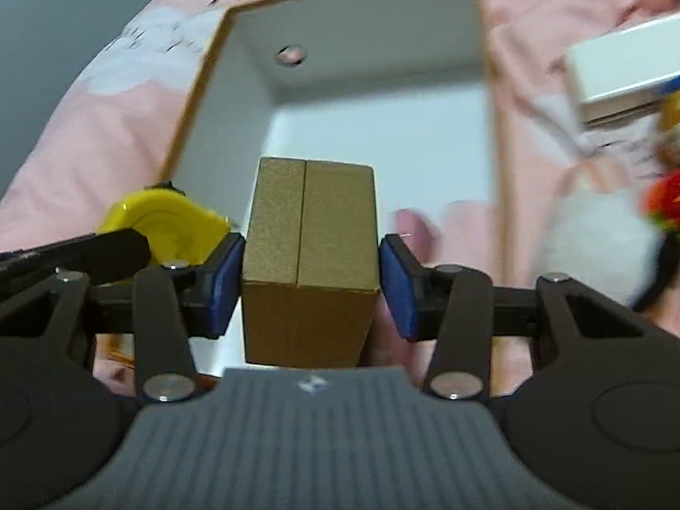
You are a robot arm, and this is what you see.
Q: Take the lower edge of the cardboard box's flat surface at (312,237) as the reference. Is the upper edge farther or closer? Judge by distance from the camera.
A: farther
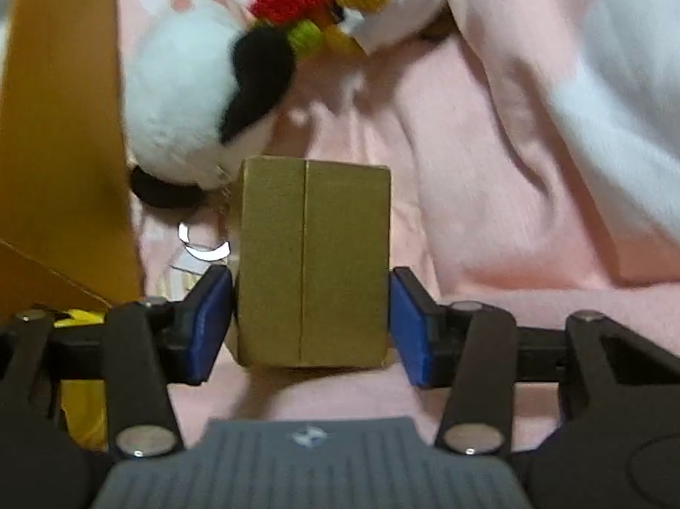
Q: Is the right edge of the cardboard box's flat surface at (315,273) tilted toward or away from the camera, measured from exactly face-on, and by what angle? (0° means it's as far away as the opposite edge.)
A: away by 7°
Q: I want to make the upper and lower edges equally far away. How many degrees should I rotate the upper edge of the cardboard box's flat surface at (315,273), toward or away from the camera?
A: turn it away from the camera by 3°
